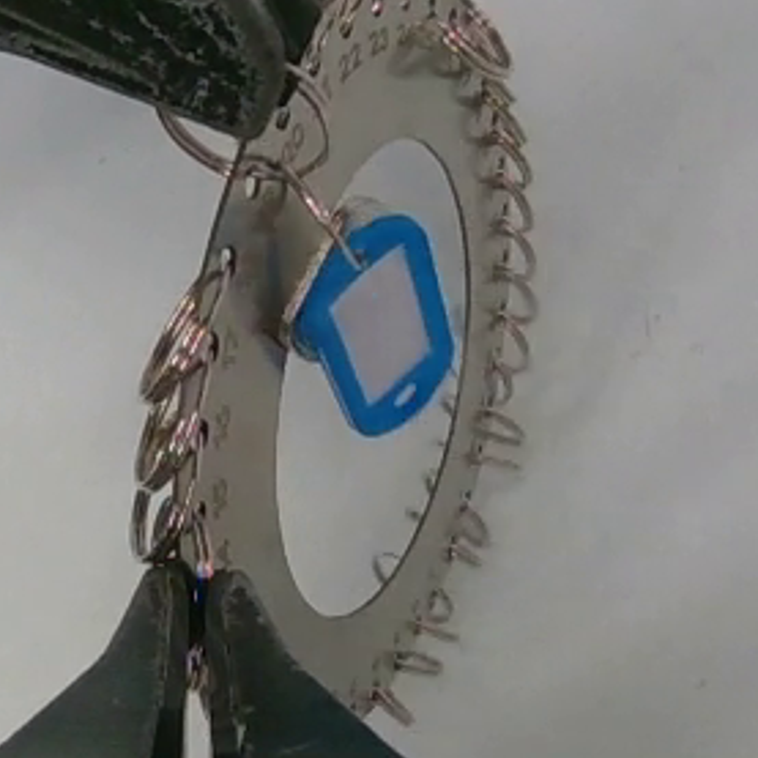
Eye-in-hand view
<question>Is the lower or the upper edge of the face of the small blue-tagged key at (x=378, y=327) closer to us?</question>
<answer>Upper</answer>
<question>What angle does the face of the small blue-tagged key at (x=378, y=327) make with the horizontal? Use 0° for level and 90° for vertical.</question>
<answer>69 degrees</answer>
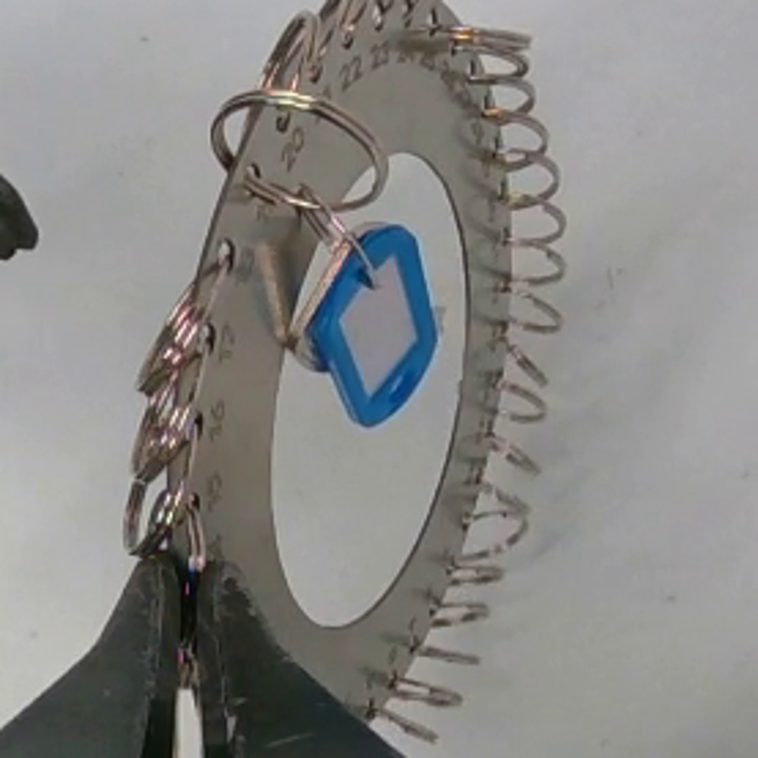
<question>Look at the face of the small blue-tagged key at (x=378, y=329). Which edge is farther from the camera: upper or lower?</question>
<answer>Lower</answer>
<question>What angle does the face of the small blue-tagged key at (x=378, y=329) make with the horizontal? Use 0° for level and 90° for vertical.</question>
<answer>76 degrees</answer>
